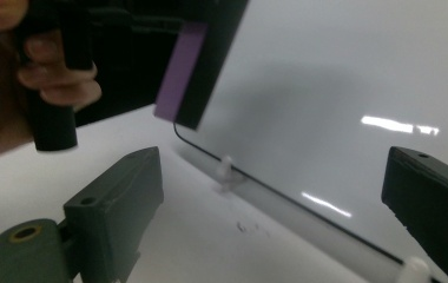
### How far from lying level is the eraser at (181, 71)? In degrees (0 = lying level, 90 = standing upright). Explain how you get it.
Ends: upper (198, 20); lower (165, 119)
Axis, lower to upper (right, down, forward): (0.37, -0.86, -0.36)
Up: (-0.14, -0.87, -0.47)
Result: 60 deg

